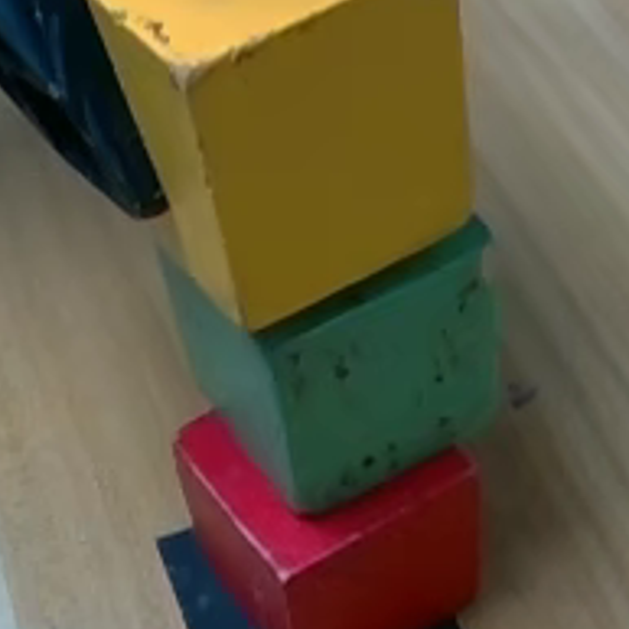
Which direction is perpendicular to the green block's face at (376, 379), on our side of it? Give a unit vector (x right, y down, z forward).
x=0.47, y=0.54, z=-0.70
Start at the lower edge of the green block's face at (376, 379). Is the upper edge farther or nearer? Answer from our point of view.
nearer
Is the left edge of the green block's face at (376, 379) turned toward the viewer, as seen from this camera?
yes
